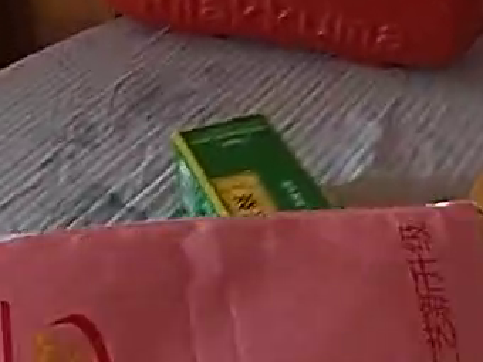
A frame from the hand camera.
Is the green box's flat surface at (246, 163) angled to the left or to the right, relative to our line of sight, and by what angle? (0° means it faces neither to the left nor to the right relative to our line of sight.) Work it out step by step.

Normal (right, down, forward): x=0.03, y=-0.79, z=-0.62
Result: Right by 3 deg

